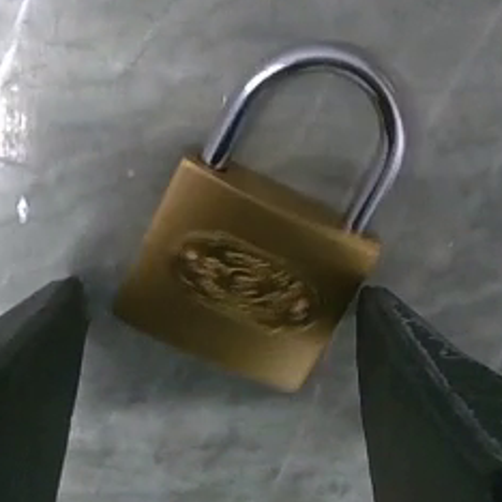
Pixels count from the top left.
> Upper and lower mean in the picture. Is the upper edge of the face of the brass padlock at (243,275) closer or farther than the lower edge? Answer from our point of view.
Closer
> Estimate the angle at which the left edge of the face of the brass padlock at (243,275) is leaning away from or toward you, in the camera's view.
2° toward
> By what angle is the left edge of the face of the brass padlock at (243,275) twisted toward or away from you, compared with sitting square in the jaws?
3° toward
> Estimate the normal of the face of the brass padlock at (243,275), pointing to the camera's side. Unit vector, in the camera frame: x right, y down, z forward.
[0.04, 0.47, -0.88]
